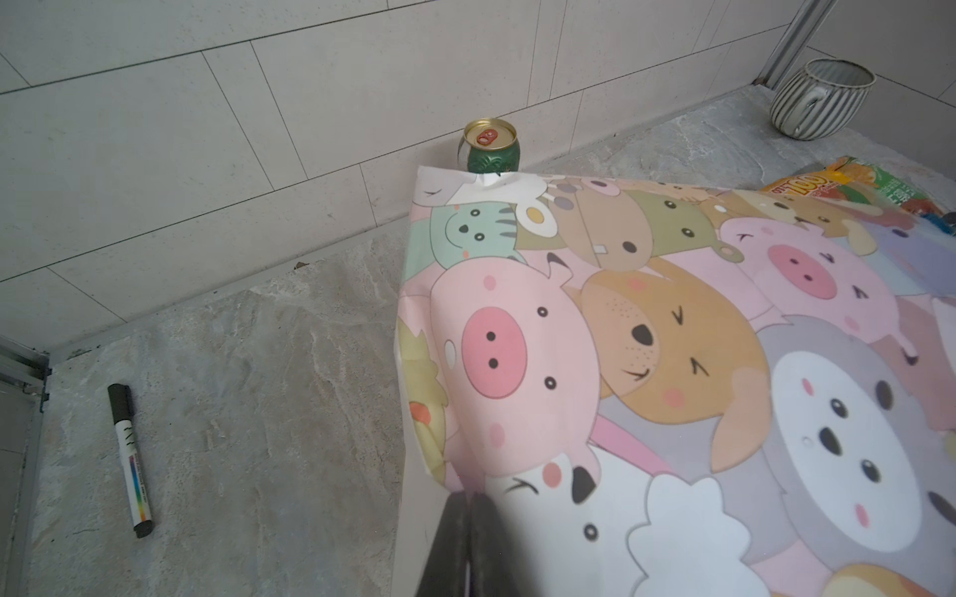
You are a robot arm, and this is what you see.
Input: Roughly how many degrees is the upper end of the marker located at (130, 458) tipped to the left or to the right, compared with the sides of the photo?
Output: to the left by 10°
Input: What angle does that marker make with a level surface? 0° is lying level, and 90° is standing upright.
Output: 0°
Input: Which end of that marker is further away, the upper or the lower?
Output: the upper end
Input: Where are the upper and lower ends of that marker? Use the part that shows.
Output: (116, 383) and (144, 536)
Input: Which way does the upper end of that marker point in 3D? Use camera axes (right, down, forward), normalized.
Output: (-0.62, -0.65, 0.45)
